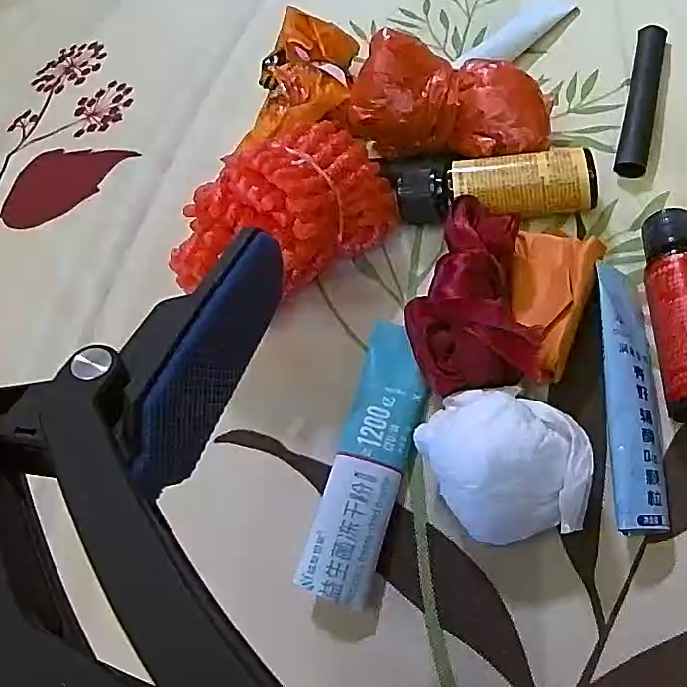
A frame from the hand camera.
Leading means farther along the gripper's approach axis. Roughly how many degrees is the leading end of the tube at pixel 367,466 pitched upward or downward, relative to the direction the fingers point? up by 19 degrees
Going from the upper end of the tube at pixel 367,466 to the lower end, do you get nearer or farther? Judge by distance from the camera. nearer
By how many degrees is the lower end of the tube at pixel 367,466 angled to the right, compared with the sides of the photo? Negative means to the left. -17
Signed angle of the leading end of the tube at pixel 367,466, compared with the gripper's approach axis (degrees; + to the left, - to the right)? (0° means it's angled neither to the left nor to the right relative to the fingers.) -9
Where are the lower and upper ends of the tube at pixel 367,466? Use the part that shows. 328,601 and 409,328
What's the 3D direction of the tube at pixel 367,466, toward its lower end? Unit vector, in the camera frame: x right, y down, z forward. [-0.33, 0.84, -0.42]
